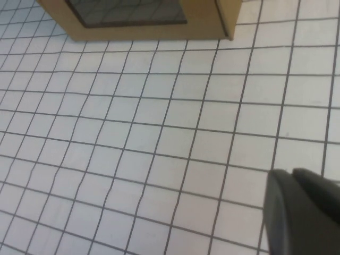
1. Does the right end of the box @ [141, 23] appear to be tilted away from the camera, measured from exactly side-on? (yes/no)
No
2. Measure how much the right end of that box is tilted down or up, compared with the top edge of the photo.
Down by 1°
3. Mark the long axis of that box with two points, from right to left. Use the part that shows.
[239, 24] and [39, 21]
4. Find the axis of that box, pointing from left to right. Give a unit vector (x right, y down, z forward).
(0.88, 0.16, -0.44)
